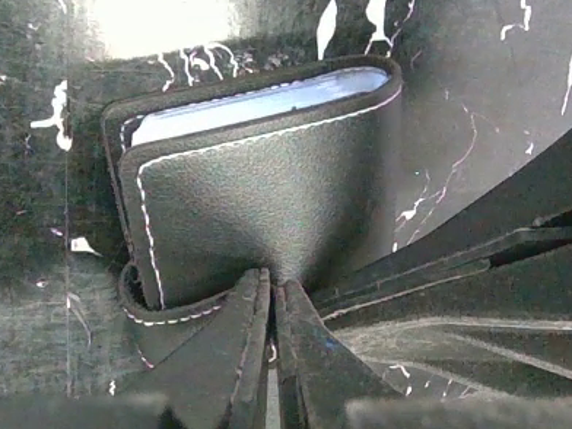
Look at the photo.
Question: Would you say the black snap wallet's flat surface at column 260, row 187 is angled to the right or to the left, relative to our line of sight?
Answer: To the right.

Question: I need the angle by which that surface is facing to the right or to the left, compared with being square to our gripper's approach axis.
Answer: To the right by 19°.

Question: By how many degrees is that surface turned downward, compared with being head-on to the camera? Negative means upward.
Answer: 29

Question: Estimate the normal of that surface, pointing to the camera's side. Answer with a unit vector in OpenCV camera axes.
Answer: x=0.33, y=0.49, z=-0.81

